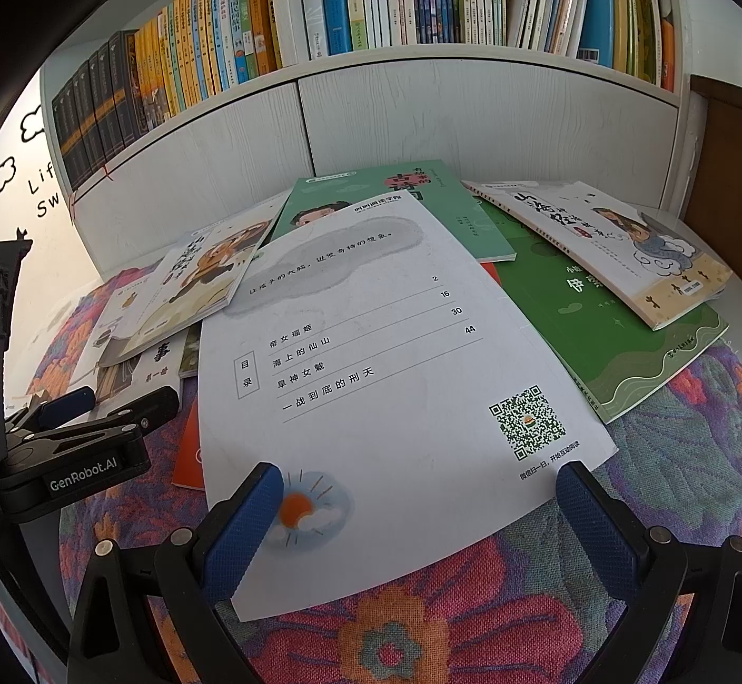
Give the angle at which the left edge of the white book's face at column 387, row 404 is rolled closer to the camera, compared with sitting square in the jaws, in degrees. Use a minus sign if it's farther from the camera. -4
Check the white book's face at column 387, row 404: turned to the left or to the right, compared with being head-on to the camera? to the left
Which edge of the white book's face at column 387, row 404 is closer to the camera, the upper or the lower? the lower edge
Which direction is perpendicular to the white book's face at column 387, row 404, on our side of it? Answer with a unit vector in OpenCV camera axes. (-0.19, -0.60, -0.77)
